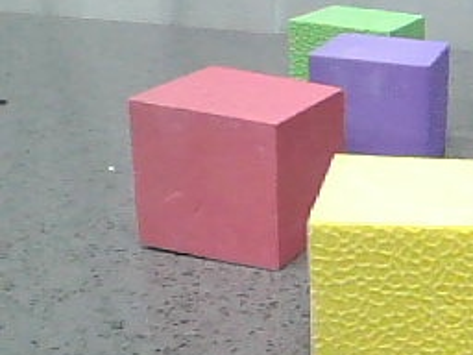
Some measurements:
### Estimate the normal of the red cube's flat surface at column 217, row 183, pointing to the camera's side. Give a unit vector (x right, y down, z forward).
(-0.50, 0.32, -0.80)

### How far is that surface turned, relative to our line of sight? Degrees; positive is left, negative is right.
33

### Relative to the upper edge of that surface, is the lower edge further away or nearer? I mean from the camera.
Further away.

